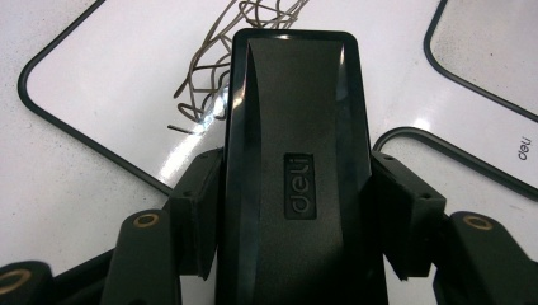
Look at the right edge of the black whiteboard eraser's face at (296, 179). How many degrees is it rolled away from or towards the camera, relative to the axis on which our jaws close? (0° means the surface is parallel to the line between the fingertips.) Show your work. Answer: Normal (right, down, forward): (0.05, -0.33, -0.94)
Line between the fingertips: (1.00, 0.00, 0.00)
Result: Away by 3°.
